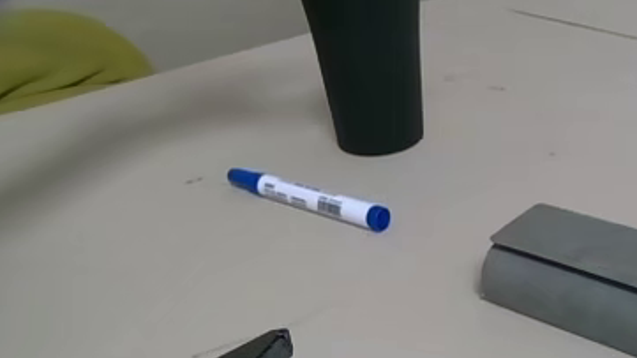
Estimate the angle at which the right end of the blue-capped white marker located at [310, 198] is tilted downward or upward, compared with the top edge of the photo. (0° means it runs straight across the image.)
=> Down by 17°
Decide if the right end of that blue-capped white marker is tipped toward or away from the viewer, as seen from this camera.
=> Toward
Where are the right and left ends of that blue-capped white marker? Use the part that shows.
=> [389, 222] and [227, 174]
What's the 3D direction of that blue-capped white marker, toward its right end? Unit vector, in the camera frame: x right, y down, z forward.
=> x=0.70, y=0.18, z=-0.69
